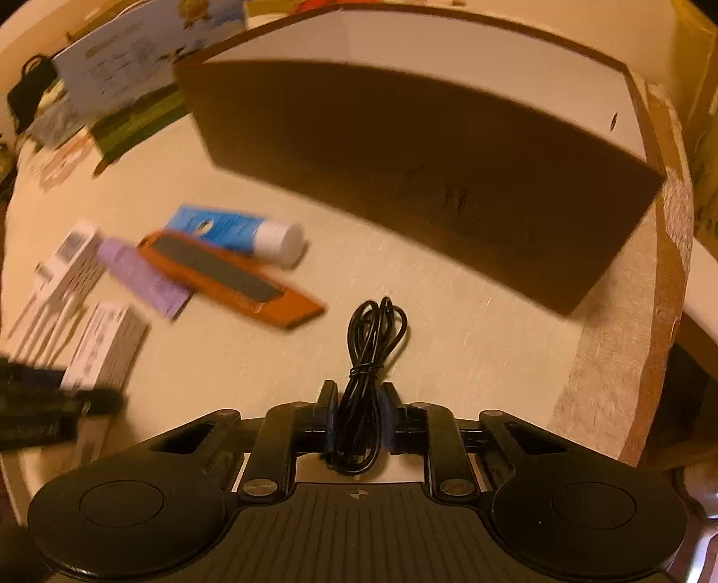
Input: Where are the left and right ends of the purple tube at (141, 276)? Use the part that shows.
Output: (101, 243) and (182, 308)
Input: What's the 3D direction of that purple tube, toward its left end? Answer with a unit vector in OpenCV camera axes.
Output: x=-0.86, y=-0.49, z=0.12
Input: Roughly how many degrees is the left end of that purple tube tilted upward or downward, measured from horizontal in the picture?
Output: upward by 39 degrees
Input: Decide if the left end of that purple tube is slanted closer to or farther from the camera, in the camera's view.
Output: farther from the camera
